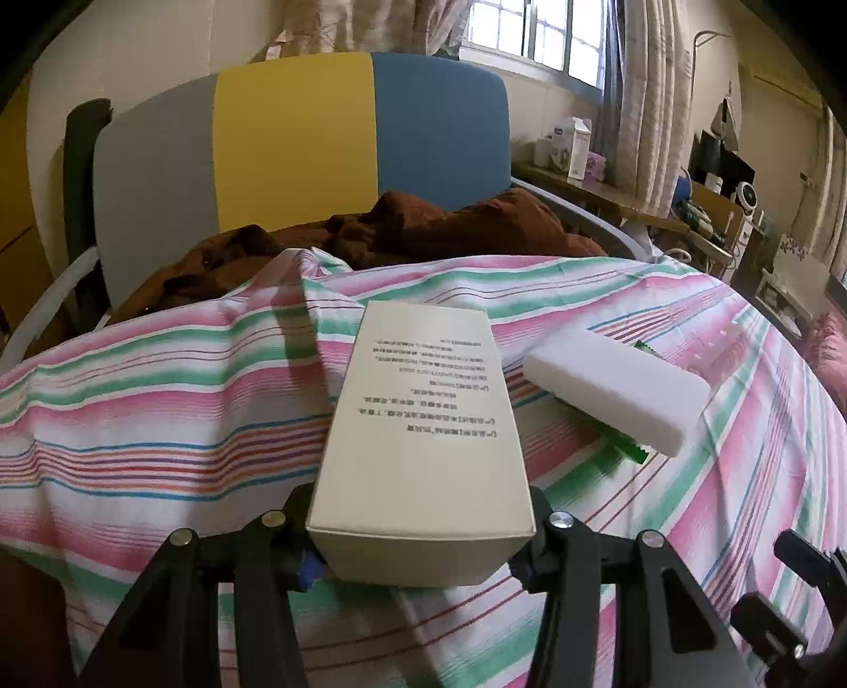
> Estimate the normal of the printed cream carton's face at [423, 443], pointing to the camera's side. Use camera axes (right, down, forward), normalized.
(0.11, -0.78, -0.62)
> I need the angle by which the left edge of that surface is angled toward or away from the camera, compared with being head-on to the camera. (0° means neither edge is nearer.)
8 degrees toward
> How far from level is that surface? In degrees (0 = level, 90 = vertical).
3 degrees
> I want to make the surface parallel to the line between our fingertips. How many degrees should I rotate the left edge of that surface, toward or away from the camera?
Turn it 5 degrees away from the camera
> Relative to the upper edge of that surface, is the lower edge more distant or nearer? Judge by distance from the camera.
Nearer
